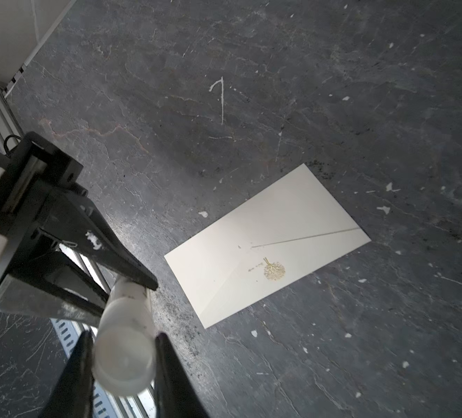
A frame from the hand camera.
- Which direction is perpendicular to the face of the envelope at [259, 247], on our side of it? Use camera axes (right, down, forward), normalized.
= [0.01, -0.12, -0.99]
